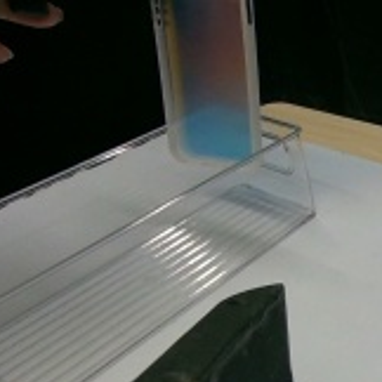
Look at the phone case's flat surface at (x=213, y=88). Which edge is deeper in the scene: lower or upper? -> the lower edge
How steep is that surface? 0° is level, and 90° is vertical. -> 79 deg
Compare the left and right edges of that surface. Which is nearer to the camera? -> the right edge
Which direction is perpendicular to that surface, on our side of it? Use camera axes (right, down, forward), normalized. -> x=-0.56, y=0.37, z=-0.74
